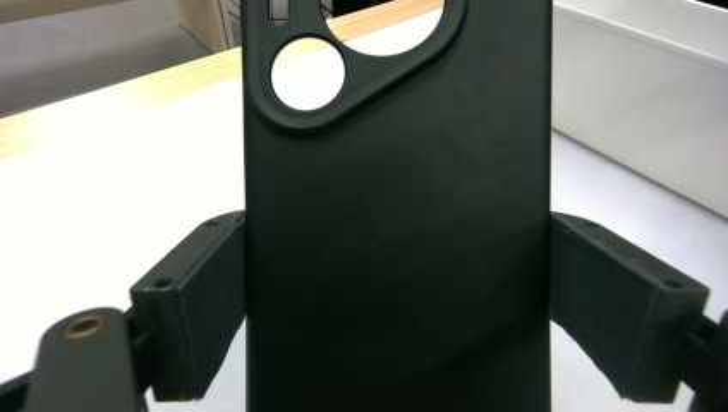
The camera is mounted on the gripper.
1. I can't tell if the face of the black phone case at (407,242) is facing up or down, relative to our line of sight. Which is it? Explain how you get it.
Normal (right, down, forward): [-0.02, 0.09, -1.00]
Result: Down.
